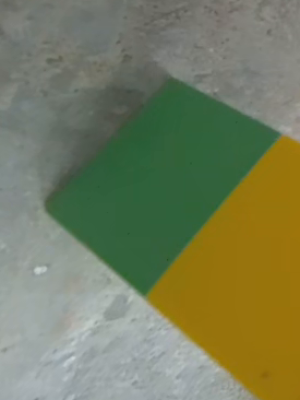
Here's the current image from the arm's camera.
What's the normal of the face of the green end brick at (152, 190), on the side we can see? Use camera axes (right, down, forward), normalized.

x=-0.64, y=-0.51, z=-0.57

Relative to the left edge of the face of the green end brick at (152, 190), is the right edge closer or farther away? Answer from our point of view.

Closer

